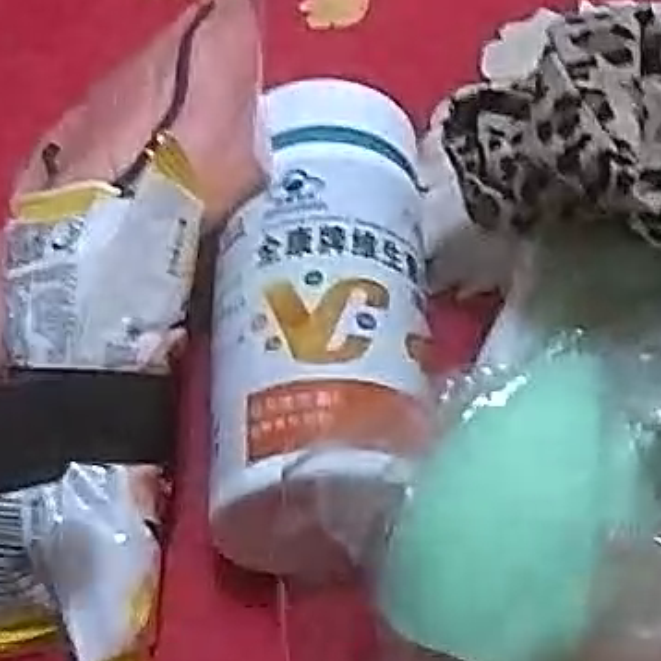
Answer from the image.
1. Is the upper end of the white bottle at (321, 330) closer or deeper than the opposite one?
deeper
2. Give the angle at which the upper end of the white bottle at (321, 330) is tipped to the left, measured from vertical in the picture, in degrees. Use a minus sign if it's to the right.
-7
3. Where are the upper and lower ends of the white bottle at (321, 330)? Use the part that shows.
(360, 82) and (297, 580)
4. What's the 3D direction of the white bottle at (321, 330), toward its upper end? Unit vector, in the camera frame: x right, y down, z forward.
[0.09, -0.83, 0.55]
